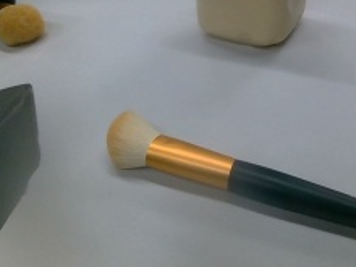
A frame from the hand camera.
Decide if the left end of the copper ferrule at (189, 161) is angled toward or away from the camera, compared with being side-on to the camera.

Away.

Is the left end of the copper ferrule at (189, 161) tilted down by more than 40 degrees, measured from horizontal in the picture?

Nope.

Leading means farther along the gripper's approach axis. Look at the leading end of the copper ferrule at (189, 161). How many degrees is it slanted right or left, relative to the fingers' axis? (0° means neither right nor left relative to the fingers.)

Left by 65 degrees.

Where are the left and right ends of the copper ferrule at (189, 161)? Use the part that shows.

(148, 148) and (230, 175)

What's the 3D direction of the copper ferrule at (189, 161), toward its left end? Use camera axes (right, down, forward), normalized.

[-0.91, -0.28, 0.32]

